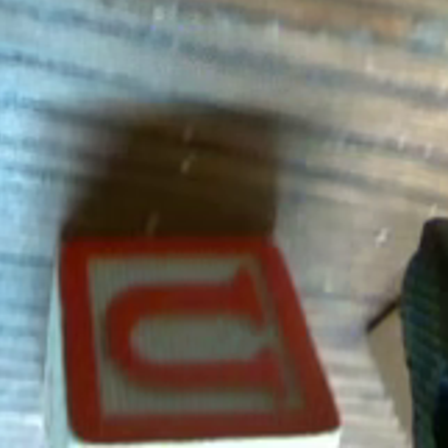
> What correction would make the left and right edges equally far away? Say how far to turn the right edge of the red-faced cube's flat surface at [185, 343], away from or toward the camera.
Turn it 7° toward the camera
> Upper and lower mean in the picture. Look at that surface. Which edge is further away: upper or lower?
Upper
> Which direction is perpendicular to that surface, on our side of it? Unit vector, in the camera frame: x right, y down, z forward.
(0.11, -0.75, -0.65)
